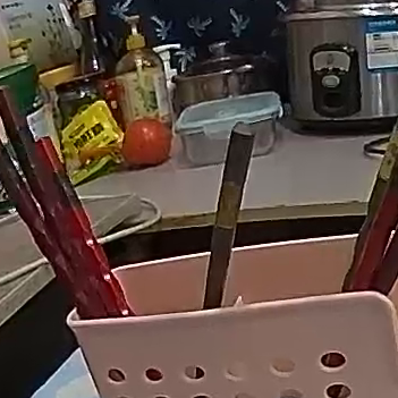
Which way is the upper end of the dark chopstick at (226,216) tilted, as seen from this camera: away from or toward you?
Toward
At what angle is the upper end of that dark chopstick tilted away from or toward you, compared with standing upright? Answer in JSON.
{"direction": "toward", "degrees": 25}
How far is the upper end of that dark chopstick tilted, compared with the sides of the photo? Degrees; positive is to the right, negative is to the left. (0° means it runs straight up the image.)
11
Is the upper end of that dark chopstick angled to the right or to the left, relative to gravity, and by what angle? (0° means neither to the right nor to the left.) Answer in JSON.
{"direction": "right", "degrees": 18}
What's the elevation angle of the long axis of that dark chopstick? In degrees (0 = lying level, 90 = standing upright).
60 degrees
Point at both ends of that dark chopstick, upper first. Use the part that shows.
(245,124) and (211,309)
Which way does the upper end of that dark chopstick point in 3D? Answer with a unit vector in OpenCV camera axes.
[0.09, -0.78, -0.62]
